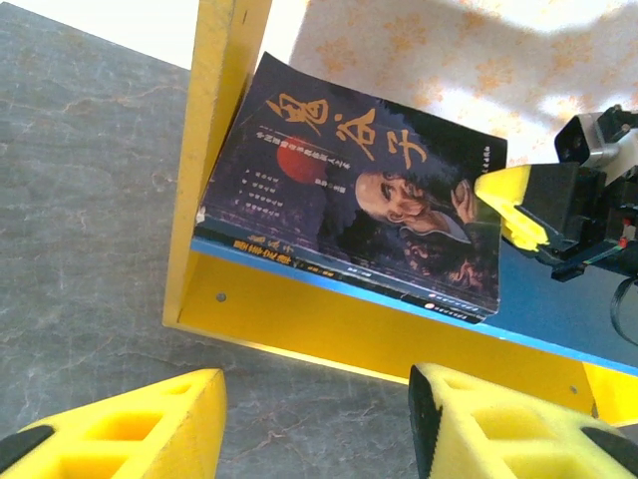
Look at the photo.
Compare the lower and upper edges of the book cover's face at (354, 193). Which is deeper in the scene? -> the upper edge
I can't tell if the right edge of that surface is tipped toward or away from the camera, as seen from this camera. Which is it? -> away from the camera
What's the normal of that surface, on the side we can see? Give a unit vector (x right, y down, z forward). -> [0.31, -0.40, -0.87]
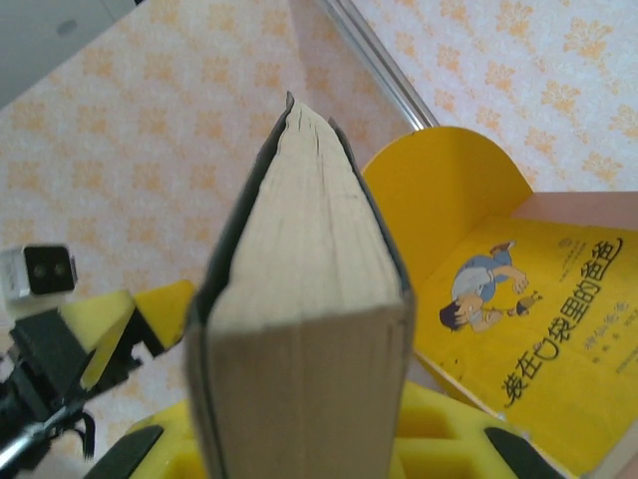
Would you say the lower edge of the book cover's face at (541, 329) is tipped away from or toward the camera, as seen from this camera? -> toward the camera
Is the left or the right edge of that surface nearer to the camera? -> the right edge
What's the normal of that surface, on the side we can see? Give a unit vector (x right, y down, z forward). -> [-0.67, -0.69, -0.25]
